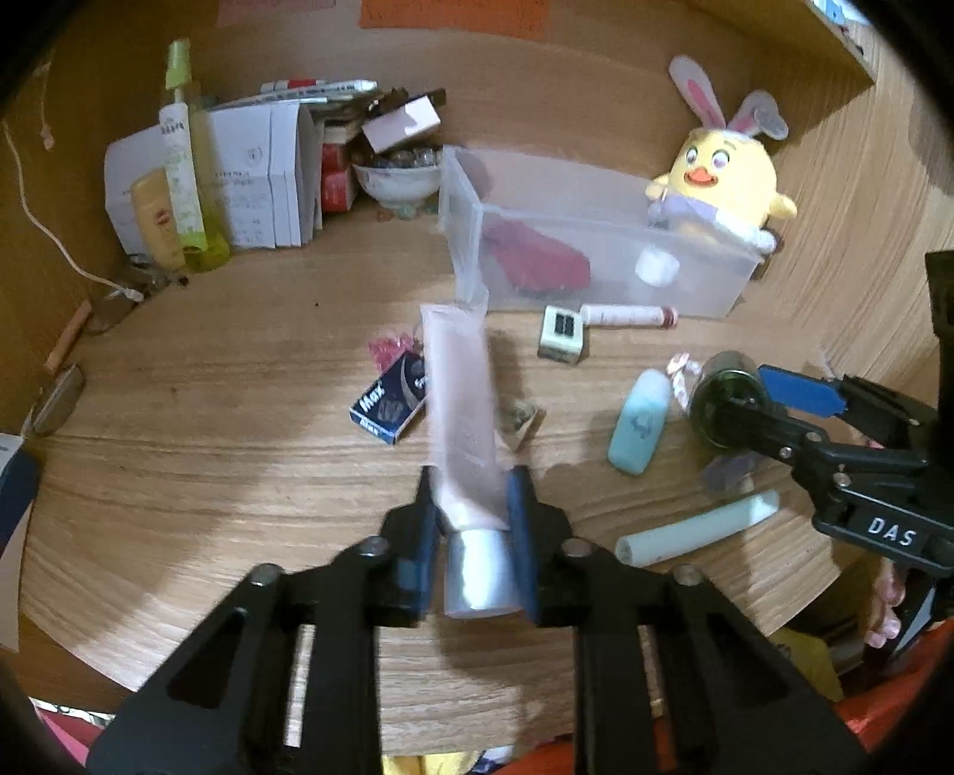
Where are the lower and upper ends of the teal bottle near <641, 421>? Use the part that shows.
<622, 471> and <658, 370>
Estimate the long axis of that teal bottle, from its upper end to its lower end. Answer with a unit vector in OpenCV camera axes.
(-0.53, 0.64, -0.56)
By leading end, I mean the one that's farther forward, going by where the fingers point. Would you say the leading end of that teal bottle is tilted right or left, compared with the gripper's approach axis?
Right
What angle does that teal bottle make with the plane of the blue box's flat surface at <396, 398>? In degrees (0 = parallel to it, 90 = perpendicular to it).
0°
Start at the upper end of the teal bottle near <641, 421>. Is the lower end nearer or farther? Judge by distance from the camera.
Nearer
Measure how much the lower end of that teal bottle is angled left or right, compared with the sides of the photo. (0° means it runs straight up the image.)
Left by 19°
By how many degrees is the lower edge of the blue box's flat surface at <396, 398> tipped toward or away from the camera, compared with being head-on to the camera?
Toward the camera by 35°
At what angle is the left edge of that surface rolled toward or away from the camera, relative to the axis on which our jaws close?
Toward the camera by 6°
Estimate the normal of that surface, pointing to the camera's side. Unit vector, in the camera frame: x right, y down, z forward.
(0.13, -0.60, -0.79)
